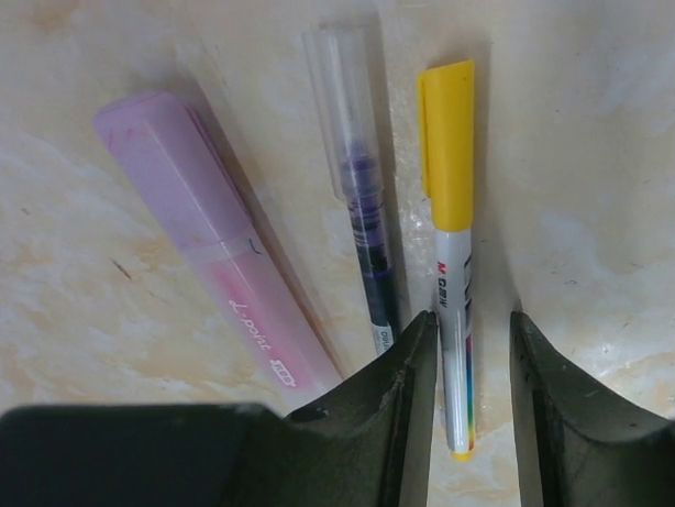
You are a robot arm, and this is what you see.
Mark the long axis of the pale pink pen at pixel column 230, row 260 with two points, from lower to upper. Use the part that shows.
column 318, row 397 and column 128, row 98
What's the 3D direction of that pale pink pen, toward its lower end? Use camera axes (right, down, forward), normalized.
(0.39, 0.83, 0.40)
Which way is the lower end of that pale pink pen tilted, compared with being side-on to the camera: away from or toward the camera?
Away.
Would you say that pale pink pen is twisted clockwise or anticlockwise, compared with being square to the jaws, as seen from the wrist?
Anticlockwise.
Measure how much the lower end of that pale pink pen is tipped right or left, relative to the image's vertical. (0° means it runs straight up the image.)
Right by 32°.
